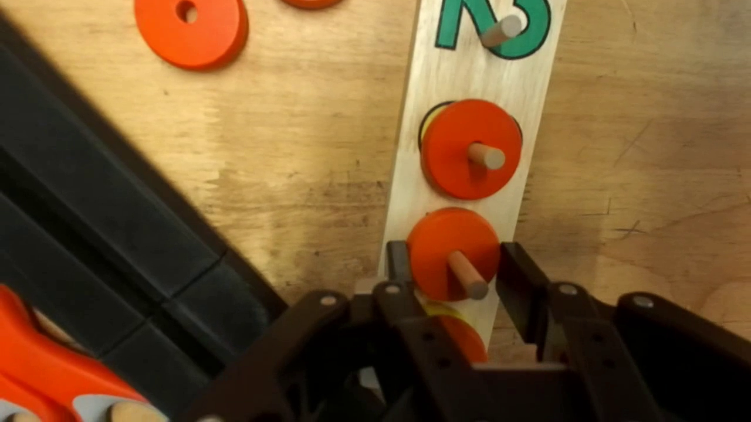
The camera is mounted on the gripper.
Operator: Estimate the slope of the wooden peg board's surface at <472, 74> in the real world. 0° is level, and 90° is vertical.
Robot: 1 degree
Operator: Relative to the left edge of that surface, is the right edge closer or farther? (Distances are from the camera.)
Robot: farther
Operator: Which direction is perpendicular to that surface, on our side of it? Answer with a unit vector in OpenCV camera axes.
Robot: [0.10, 0.21, -0.97]
